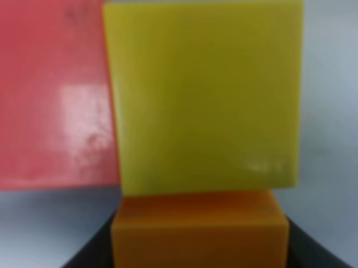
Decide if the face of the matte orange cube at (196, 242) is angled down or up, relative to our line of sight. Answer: down
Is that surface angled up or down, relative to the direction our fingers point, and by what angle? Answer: up by 7°
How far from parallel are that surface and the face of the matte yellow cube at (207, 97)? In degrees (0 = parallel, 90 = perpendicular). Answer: 3°
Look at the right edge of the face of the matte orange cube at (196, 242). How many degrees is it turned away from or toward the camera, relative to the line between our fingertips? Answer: 0°
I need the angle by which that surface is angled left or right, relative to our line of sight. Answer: right by 4°
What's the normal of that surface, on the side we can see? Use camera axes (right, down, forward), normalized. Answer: x=0.01, y=0.26, z=-0.97
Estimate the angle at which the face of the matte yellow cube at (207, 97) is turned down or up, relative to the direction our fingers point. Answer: up by 10°
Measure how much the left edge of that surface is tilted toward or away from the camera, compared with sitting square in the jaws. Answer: away by 1°
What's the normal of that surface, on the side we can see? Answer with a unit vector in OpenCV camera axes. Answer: x=0.00, y=0.20, z=-0.98
